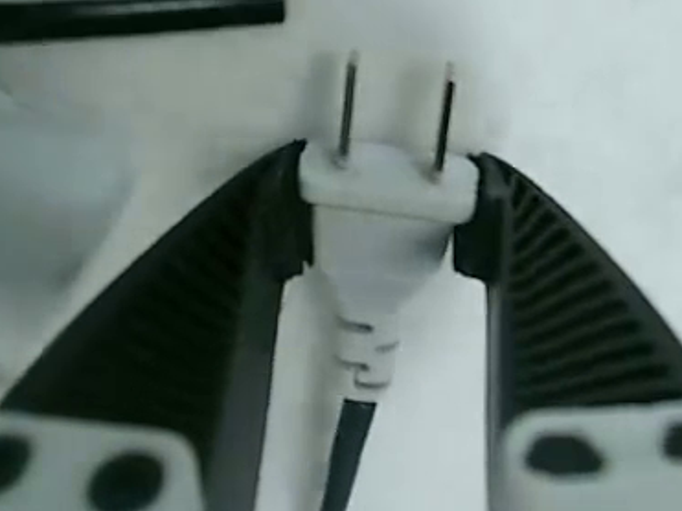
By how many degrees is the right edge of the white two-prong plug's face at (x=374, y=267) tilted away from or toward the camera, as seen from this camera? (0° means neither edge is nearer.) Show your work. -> Normal (right, down, forward): [-0.06, 0.70, -0.71]
Result: 2 degrees toward the camera.
